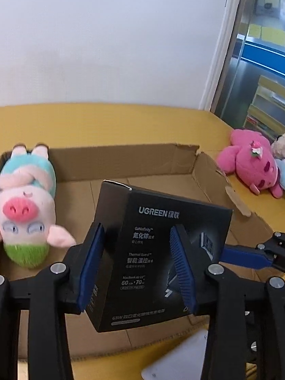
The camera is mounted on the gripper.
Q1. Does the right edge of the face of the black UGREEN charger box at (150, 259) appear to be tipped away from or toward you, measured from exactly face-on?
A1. away

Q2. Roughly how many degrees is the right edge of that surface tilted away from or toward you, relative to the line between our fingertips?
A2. away by 27°

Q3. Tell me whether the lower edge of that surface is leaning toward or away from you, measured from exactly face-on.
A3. away

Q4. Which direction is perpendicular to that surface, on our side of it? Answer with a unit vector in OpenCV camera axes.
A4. (0.50, 0.11, -0.86)

